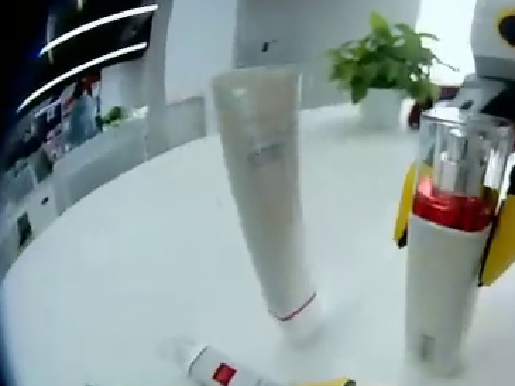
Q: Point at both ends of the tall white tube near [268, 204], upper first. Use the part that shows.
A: [258, 67] and [303, 338]
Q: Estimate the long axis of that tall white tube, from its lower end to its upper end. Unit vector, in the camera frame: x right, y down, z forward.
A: (-0.19, -0.93, -0.30)
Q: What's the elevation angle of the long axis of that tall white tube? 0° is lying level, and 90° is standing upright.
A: 86 degrees
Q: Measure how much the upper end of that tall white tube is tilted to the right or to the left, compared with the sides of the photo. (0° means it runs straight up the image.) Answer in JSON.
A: {"direction": "left", "degrees": 9}
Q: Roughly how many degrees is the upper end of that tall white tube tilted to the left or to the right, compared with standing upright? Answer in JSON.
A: {"direction": "left", "degrees": 1}
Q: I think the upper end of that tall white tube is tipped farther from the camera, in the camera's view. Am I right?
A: nope
